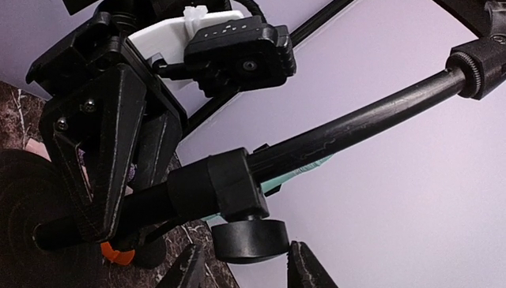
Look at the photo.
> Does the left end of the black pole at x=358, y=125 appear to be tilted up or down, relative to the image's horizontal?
down
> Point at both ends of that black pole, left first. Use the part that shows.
x=251, y=172 and x=463, y=72
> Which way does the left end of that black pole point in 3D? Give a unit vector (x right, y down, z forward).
[-0.92, 0.38, 0.07]
